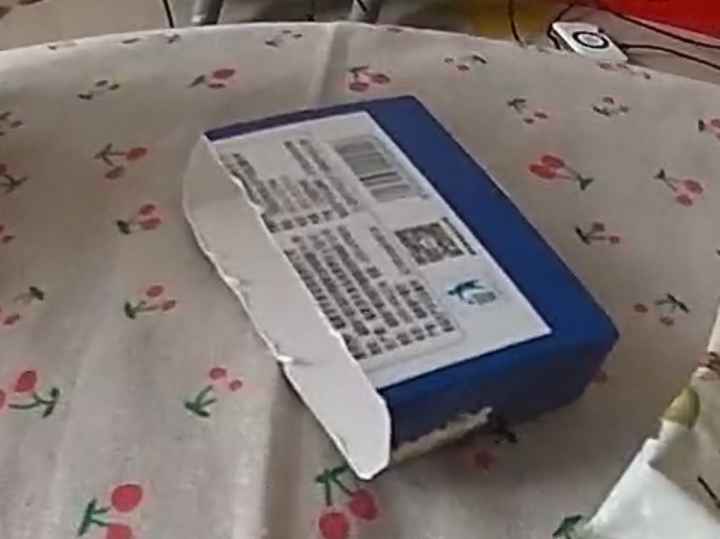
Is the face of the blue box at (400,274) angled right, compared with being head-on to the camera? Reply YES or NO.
YES
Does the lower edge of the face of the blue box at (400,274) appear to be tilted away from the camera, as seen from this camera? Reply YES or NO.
NO
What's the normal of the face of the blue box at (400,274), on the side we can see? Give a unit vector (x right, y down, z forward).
[0.15, -0.72, -0.68]
